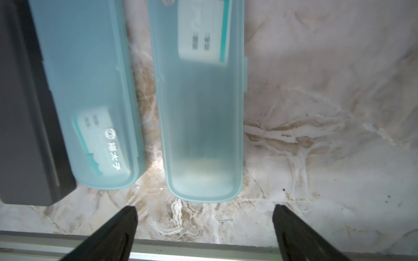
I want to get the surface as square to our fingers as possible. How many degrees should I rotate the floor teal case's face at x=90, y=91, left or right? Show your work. Normal (right, down, forward): (-0.08, 0.21, -0.98)
Fingers: (-0.01, -0.45, 0.89)
Result: turn it 6 deg right
